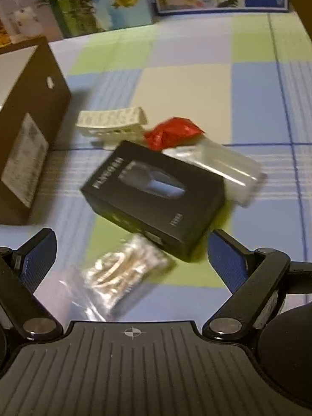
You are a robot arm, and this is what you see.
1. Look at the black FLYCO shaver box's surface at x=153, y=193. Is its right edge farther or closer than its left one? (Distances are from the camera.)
Closer
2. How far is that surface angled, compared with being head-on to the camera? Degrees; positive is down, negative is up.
-35
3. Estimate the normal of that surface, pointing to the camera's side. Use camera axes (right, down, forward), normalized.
(-0.18, -0.53, -0.83)
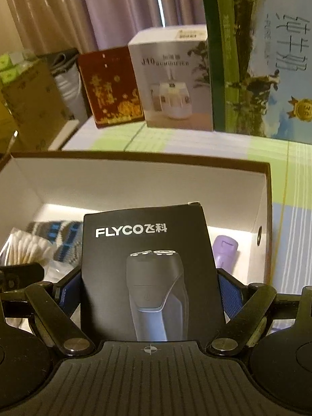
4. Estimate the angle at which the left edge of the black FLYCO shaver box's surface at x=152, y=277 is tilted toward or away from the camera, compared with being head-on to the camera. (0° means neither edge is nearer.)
2 degrees away from the camera
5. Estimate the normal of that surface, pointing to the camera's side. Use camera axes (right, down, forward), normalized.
(-0.02, -0.56, -0.83)
